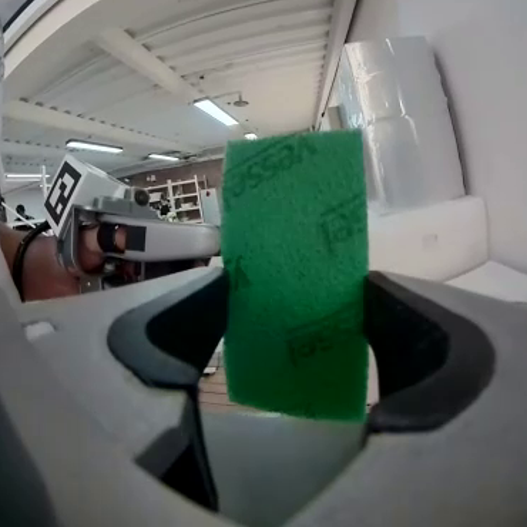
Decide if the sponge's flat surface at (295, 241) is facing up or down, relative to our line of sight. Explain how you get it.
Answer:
Normal (right, down, forward): (-0.15, 0.35, -0.92)
Result: down
